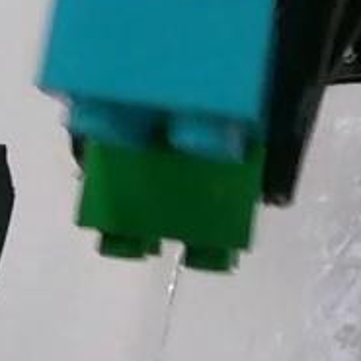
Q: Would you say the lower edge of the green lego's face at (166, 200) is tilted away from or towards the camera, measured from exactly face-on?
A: away from the camera
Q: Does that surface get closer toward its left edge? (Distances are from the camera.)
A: no
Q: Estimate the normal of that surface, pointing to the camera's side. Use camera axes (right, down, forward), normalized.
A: [-0.17, 0.24, -0.96]
